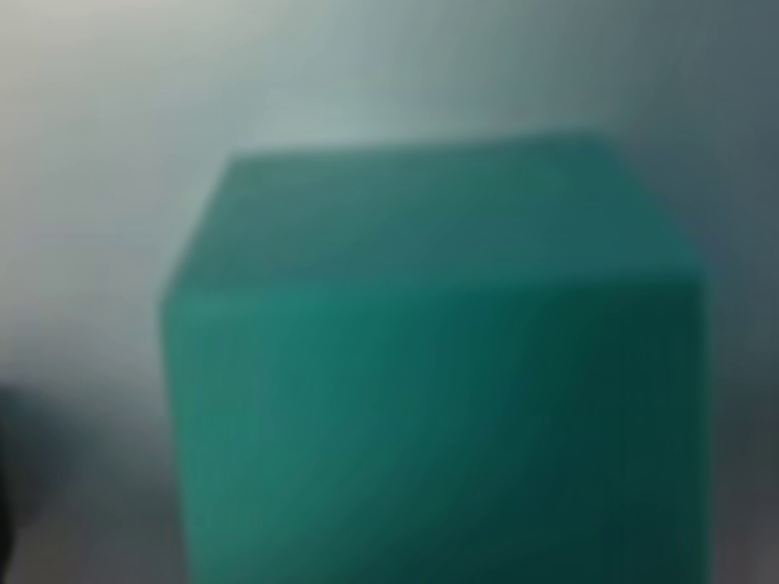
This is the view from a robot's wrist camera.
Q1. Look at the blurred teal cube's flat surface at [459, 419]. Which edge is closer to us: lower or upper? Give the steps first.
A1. Normal (right, down, forward): (0.07, 0.30, -0.95)
Result: Upper.

